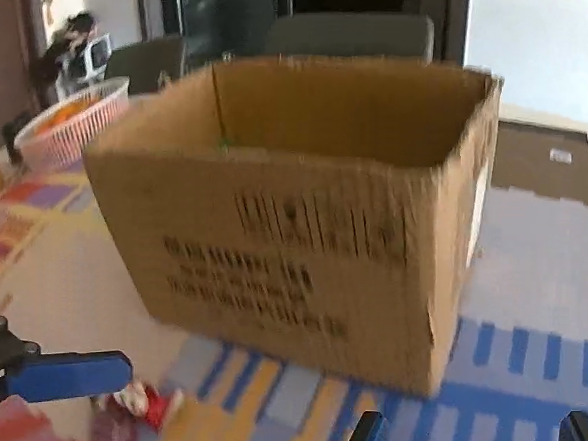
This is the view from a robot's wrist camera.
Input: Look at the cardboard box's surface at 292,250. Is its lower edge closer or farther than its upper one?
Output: farther
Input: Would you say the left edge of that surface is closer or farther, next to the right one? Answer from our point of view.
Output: farther
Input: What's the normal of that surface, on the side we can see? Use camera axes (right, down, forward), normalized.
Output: [-0.48, 0.57, -0.66]
